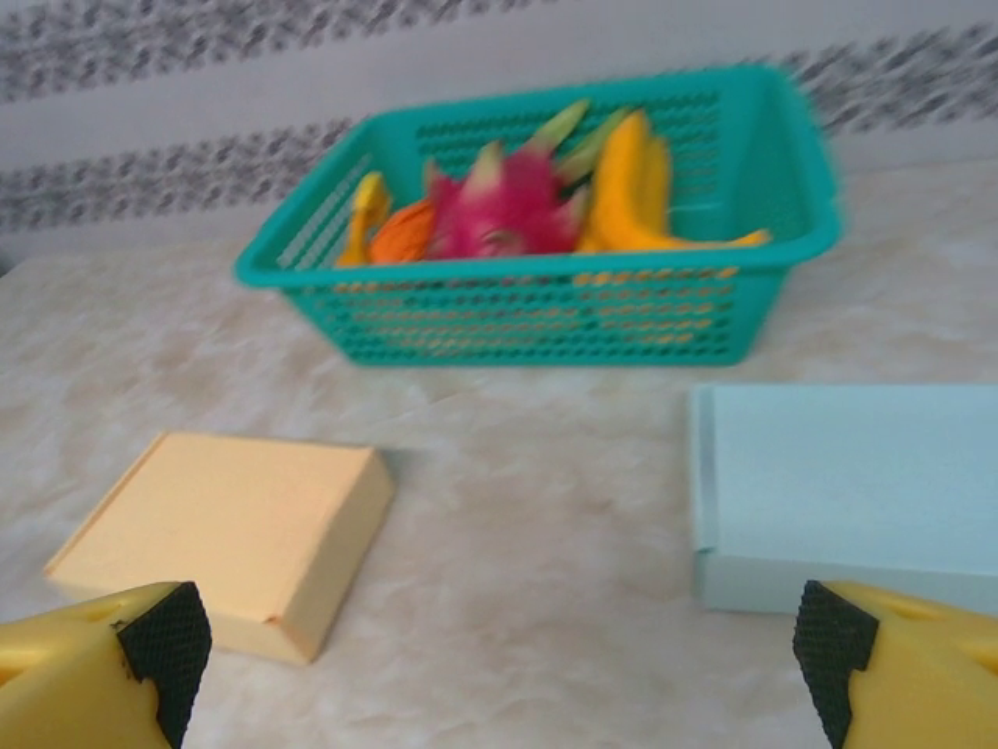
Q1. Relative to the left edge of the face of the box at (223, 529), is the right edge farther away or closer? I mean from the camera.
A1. Closer.

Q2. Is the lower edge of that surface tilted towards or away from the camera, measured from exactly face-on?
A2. Towards.

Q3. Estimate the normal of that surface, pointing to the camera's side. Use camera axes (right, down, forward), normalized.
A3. x=-0.20, y=-0.73, z=-0.65

